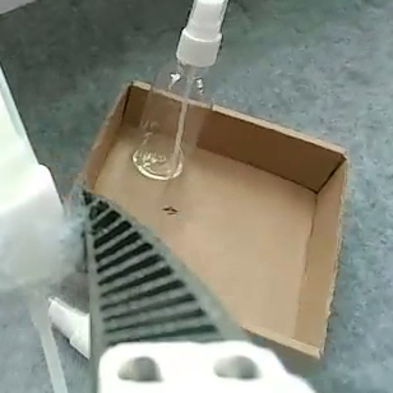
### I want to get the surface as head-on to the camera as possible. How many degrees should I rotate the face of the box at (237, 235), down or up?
turn it 29° down

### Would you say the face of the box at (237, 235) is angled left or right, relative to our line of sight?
right

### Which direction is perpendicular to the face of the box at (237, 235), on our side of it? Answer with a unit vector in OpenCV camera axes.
(0.25, -0.51, -0.82)

